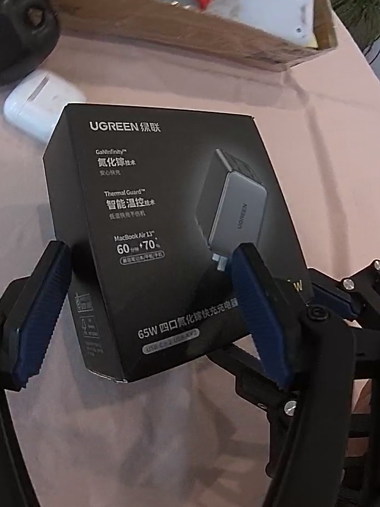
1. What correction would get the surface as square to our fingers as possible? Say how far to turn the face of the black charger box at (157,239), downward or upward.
turn it 39° downward
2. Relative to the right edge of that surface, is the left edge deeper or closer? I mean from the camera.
closer
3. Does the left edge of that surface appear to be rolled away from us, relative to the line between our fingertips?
nope
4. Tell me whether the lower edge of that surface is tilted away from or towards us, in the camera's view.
towards us
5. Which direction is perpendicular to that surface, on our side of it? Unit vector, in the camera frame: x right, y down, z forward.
[0.52, -0.12, -0.84]
